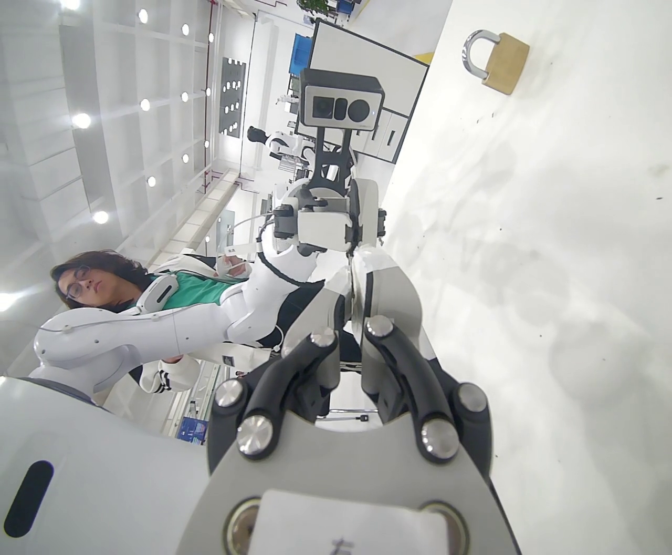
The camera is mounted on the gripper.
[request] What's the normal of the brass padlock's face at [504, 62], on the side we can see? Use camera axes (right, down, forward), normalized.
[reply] x=-0.19, y=0.43, z=-0.88
